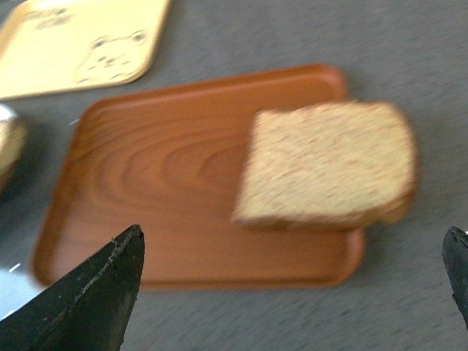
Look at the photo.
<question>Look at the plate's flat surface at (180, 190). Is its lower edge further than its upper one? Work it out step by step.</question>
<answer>Normal (right, down, forward): (-0.31, -0.45, -0.84)
Result: no</answer>
